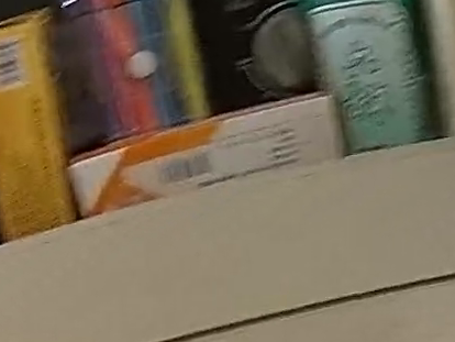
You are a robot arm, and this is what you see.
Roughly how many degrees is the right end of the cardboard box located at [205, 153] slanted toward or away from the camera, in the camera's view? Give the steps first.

Ends: right [339, 122]; left [73, 191]
Axis, left to right (right, down, forward): x=0.96, y=-0.25, z=0.12
Result: 6° away

